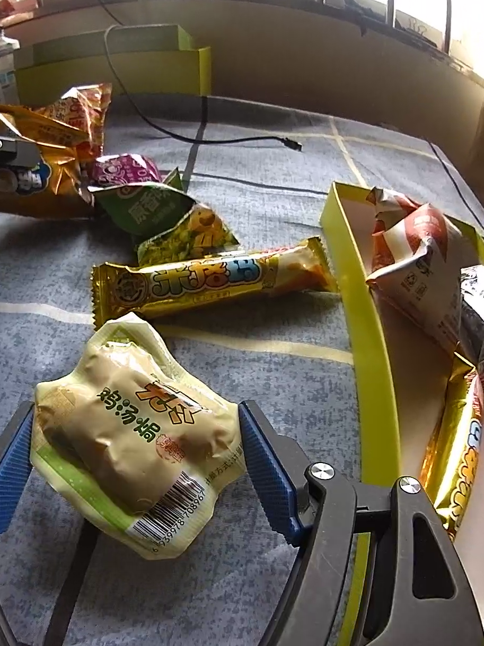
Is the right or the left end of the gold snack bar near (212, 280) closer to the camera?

the left end

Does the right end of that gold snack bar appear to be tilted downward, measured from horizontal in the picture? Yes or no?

no

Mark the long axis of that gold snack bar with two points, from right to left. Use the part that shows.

(332, 262) and (91, 301)

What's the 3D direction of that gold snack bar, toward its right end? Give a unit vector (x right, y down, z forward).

x=0.93, y=-0.18, z=0.32

